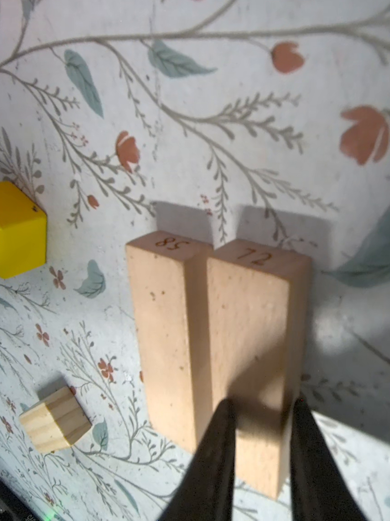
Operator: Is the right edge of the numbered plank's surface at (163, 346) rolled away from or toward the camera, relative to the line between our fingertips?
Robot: Toward the camera
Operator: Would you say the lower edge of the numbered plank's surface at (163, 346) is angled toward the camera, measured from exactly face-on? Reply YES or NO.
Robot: NO
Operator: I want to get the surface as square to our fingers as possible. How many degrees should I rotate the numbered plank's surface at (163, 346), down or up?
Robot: Turn it down by 6 deg
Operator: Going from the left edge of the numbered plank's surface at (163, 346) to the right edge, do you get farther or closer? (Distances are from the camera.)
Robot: Closer
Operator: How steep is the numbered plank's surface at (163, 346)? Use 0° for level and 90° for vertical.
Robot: 0 deg
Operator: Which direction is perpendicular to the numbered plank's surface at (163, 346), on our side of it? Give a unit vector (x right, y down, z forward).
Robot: x=-0.64, y=0.36, z=-0.69
